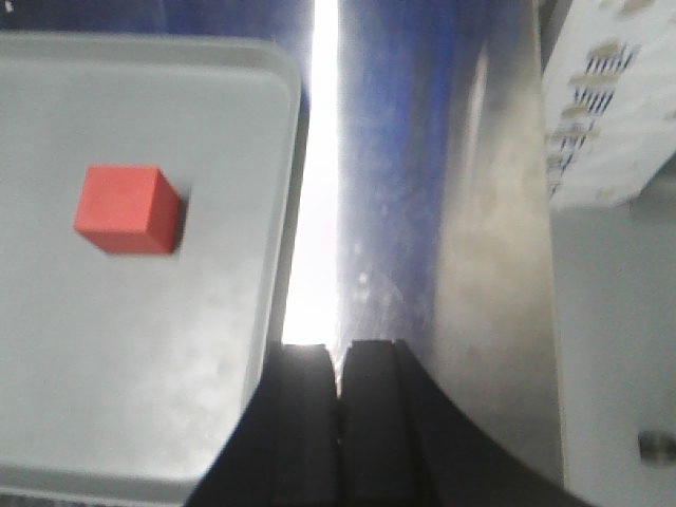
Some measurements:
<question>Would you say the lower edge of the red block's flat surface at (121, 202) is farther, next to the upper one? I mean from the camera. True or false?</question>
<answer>False.</answer>
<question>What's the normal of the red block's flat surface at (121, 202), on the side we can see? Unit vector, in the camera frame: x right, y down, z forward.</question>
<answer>[-0.01, -0.32, -0.95]</answer>
